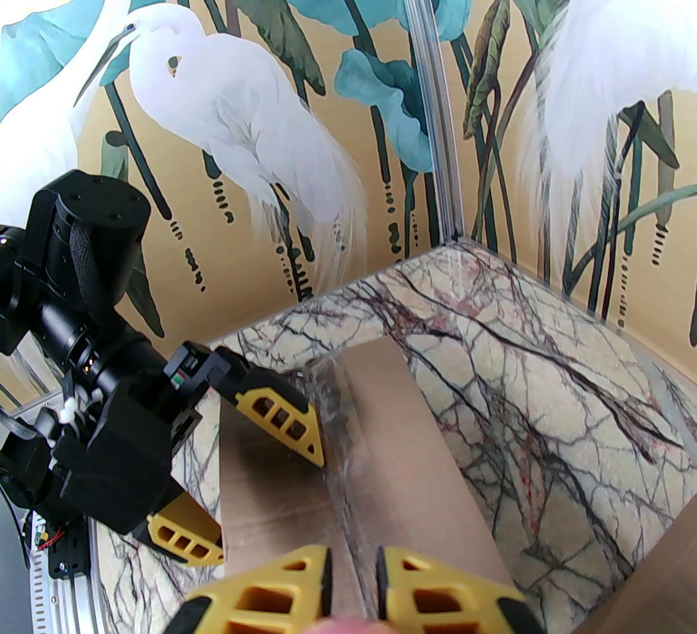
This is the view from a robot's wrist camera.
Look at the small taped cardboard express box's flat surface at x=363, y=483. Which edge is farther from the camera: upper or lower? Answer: upper
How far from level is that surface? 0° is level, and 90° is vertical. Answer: 2 degrees
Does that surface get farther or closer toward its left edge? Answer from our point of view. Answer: farther
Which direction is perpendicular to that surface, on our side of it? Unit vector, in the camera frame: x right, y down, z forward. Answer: [-0.22, -0.81, -0.54]
